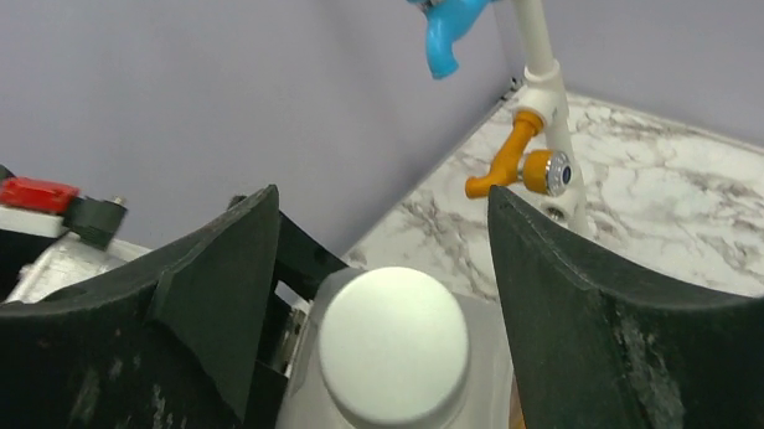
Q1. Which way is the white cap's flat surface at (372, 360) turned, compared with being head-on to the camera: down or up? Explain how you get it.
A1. Normal (right, down, forward): [-0.11, -0.52, -0.84]
Result: Up.

